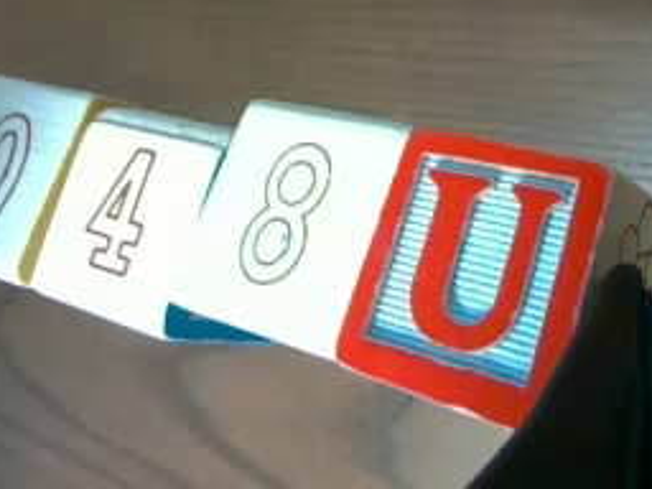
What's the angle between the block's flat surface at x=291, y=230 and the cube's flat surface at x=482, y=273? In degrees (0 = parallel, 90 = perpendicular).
4°.
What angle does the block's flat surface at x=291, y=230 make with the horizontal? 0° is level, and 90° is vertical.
23°.
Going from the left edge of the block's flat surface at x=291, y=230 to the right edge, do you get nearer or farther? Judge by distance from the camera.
Nearer.
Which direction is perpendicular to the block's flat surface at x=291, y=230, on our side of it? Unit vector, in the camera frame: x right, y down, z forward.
x=-0.67, y=-0.15, z=-0.73
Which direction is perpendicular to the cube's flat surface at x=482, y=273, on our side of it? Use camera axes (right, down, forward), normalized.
x=-0.62, y=-0.16, z=-0.77
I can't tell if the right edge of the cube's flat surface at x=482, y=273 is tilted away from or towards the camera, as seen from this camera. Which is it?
Towards the camera.
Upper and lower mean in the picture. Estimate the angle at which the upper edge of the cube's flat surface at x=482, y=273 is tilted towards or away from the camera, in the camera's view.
7° away from the camera.
